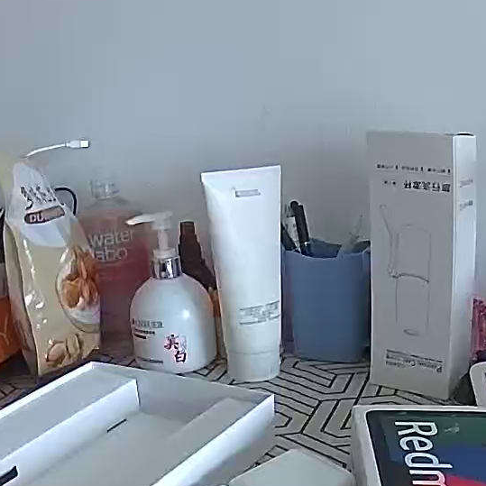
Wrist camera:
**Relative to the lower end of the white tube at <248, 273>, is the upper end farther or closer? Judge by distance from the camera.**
closer

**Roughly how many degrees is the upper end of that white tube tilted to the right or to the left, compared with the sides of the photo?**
4° to the left

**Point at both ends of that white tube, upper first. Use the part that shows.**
<240, 168> and <255, 380>

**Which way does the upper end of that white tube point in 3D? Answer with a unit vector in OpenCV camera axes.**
(-0.06, -0.99, -0.12)

